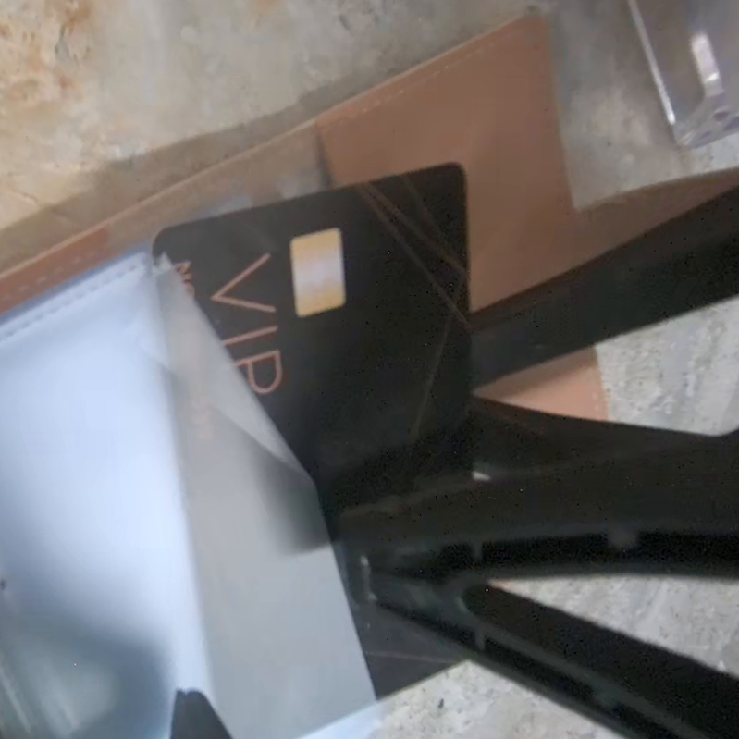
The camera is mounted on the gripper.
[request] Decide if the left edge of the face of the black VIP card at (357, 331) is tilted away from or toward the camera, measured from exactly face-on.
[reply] Toward
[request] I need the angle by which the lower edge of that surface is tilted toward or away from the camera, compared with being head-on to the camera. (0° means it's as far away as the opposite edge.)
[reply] 4 degrees away
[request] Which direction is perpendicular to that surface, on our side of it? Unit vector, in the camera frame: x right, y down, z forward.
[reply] [0.66, 0.10, -0.74]
